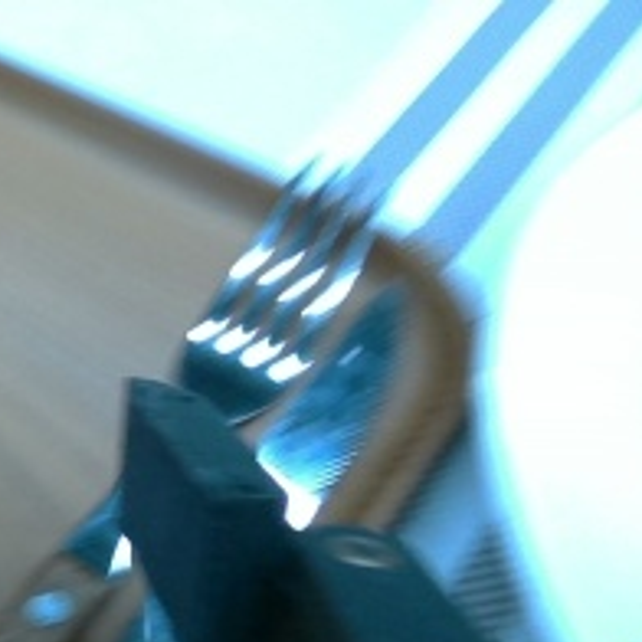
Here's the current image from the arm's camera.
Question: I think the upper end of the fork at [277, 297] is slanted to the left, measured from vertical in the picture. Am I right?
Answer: Nope

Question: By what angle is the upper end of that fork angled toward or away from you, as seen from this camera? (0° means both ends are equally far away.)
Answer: 35 degrees away from me

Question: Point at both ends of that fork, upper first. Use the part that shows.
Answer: [353, 173] and [209, 408]

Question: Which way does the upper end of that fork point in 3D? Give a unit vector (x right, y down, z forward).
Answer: x=0.38, y=-0.74, z=0.56

